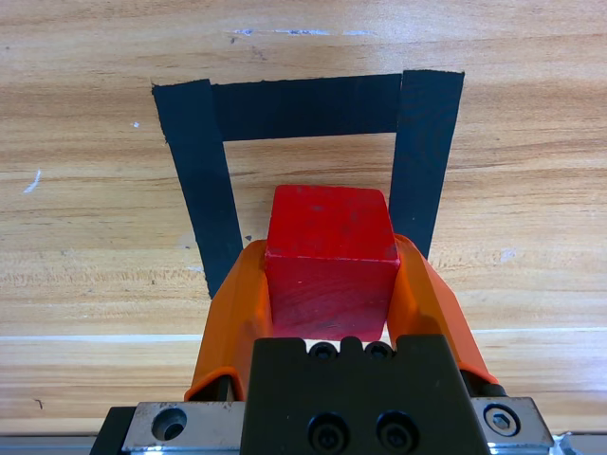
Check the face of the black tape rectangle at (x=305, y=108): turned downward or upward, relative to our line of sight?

down

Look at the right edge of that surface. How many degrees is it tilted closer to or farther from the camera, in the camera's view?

closer by 1 degree

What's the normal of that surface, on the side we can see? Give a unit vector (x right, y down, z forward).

[-0.02, 0.59, -0.81]

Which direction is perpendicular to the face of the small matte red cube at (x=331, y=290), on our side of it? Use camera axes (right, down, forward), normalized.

[-0.03, 0.57, -0.82]

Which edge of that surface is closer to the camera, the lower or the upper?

upper

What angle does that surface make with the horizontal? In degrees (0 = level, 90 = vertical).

1 degree

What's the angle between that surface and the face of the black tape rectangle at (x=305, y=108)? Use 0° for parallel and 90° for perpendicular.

1 degree

